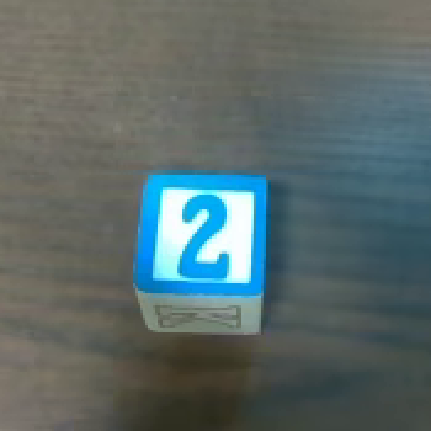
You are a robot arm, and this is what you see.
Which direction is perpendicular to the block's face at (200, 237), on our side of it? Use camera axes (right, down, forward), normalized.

[-0.07, -0.34, -0.94]

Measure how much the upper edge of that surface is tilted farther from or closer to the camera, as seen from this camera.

18° farther

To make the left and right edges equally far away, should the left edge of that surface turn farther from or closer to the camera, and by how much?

turn it 5° closer to the camera

